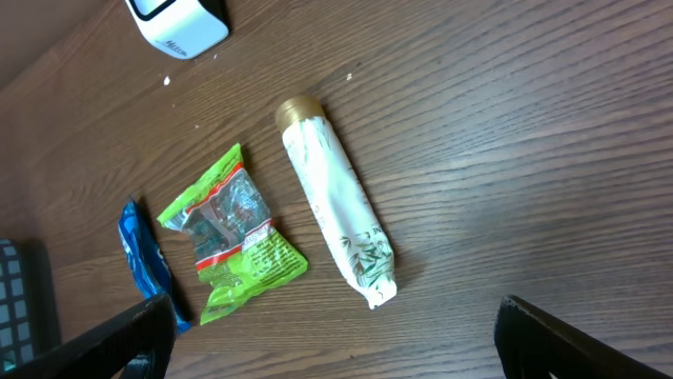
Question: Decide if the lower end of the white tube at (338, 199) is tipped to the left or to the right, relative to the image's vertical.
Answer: to the right

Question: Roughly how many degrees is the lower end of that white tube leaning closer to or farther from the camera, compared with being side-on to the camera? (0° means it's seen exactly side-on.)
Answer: 9 deg closer to the camera

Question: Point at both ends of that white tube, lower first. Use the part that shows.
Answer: (383, 303) and (293, 98)

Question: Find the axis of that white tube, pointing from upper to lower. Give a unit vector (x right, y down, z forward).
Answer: (0.39, 0.90, -0.18)

